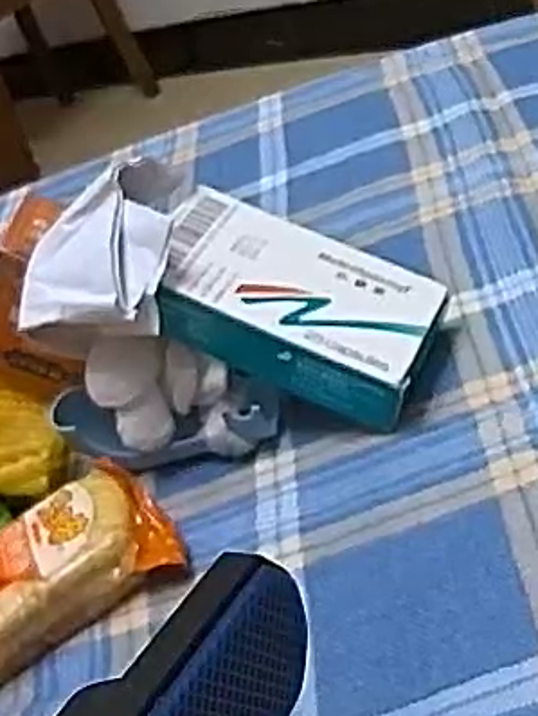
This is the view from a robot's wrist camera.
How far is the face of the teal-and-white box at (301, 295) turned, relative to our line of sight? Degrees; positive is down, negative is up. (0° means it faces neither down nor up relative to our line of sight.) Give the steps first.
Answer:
Normal (right, down, forward): (0.12, -0.70, -0.70)
Result: -48
